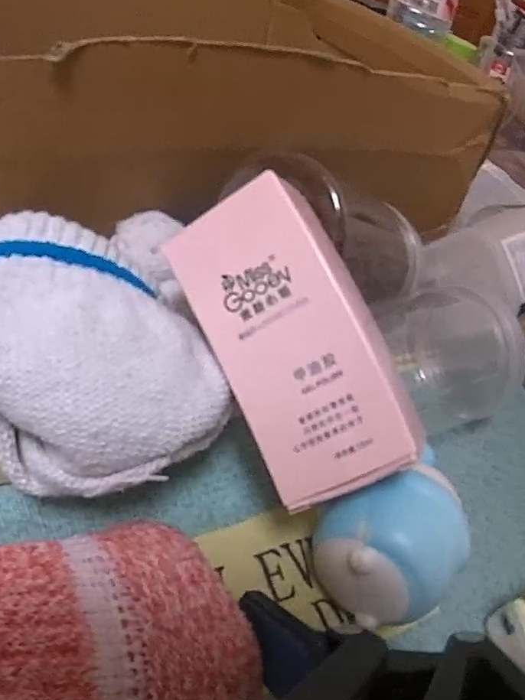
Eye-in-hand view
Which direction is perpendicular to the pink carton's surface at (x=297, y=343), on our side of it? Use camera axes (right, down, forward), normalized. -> (-0.32, -0.02, -0.95)
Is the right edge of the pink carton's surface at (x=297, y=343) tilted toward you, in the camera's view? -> yes
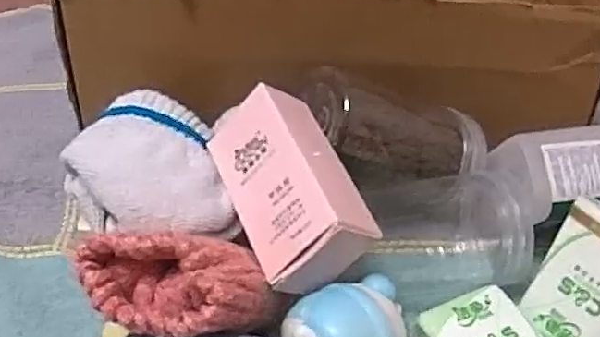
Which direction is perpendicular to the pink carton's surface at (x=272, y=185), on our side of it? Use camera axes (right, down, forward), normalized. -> (-0.65, -0.27, -0.71)
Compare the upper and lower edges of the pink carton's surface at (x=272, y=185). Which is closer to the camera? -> lower
